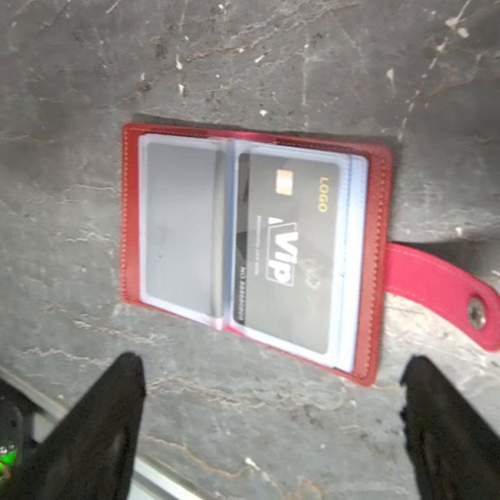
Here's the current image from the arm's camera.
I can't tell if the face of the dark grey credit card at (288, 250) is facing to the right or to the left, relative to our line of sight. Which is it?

Left.

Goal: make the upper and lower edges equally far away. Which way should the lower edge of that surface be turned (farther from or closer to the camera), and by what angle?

Turn it 19° closer to the camera.

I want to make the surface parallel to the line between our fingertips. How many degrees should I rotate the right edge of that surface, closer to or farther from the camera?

Turn it 28° farther from the camera.

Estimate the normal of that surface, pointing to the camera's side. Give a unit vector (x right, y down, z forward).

x=-0.52, y=0.28, z=-0.81

